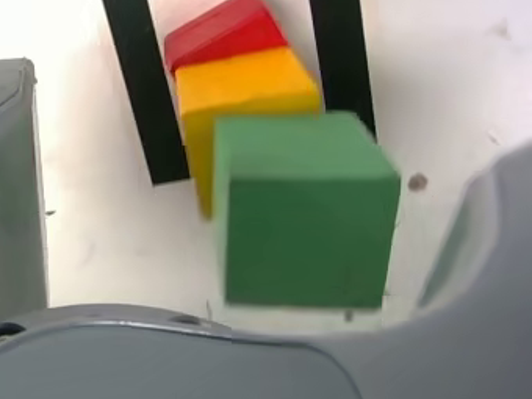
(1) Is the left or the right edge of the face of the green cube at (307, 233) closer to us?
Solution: Left.
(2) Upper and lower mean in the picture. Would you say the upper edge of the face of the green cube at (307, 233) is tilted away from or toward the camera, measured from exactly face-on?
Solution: Toward.
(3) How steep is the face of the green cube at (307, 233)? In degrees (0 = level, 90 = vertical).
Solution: 2°.
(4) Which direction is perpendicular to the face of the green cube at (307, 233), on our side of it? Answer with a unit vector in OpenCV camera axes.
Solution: [0.13, 0.53, -0.83]
